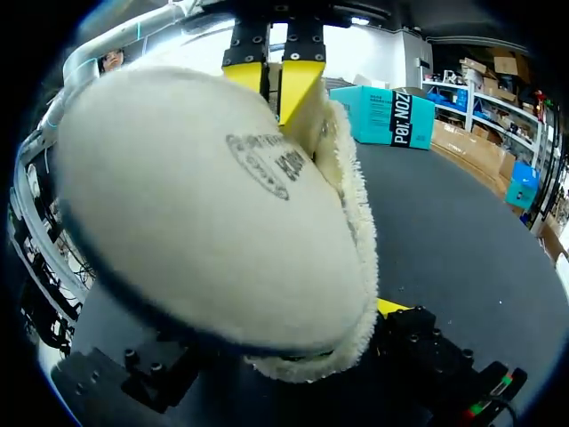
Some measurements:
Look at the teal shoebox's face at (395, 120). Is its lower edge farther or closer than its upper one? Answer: Farther.
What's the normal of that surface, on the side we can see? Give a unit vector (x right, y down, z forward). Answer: (0.00, 0.59, -0.81)
